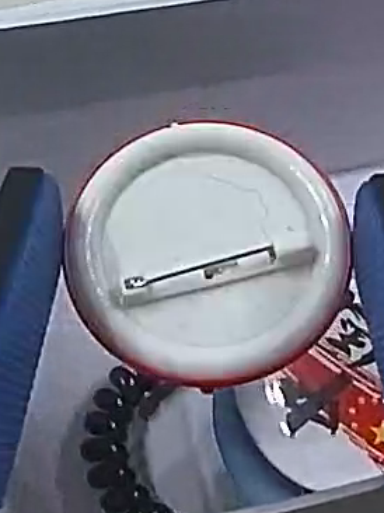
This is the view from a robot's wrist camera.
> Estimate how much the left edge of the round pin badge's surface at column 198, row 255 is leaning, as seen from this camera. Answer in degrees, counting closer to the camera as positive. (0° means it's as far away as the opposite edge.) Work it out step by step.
Normal (right, down, forward): [0.01, -0.28, -0.96]
Result: 1
